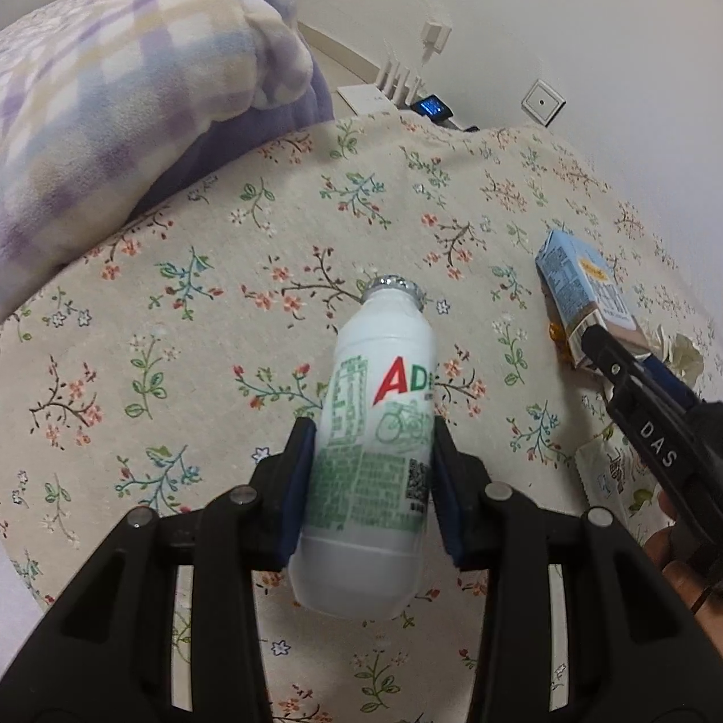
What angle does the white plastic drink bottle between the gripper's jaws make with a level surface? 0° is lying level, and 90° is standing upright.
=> 6°
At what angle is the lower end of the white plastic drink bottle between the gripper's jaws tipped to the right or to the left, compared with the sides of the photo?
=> Left by 7°
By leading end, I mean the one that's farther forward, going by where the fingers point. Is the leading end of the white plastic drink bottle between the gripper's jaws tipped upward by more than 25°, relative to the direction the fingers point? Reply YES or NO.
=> YES
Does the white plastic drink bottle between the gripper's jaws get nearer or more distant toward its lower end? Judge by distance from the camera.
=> Nearer
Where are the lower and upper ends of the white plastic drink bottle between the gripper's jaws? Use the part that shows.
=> (353, 618) and (393, 275)
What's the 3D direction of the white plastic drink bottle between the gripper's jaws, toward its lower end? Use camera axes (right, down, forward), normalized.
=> x=-0.12, y=0.87, z=-0.47
